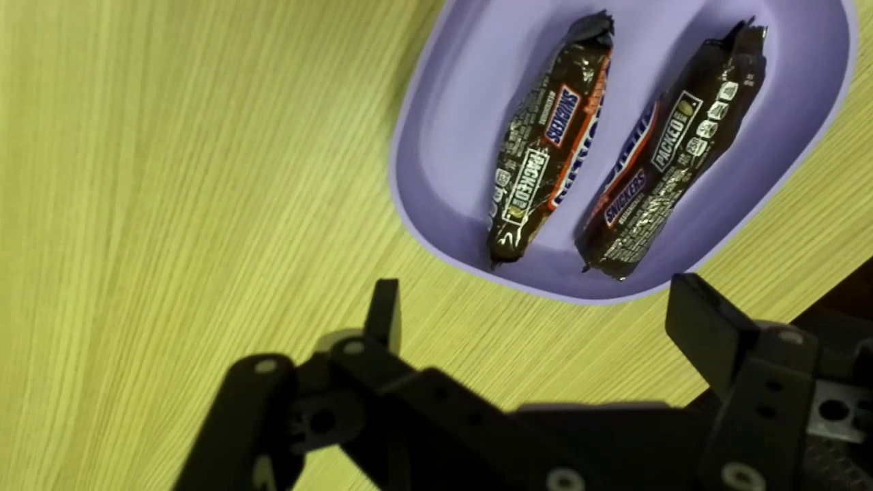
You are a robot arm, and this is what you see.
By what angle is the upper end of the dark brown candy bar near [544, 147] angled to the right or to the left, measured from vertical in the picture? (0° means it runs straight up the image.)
23 degrees right.
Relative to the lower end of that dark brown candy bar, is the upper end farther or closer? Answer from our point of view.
Closer.
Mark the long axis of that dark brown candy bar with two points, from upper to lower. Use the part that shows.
[603, 11] and [493, 267]
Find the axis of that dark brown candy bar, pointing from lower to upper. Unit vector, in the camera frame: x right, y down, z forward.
(0.25, -0.77, -0.59)
